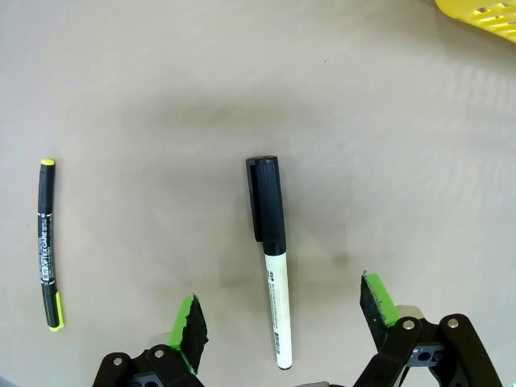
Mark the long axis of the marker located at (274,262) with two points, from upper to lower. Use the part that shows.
(261,156) and (287,368)
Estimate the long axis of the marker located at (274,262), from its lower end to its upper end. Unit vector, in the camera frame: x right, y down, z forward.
(-0.13, -0.96, -0.26)
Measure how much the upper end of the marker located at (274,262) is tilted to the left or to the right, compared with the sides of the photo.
7° left
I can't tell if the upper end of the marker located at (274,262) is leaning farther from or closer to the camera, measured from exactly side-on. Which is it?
closer
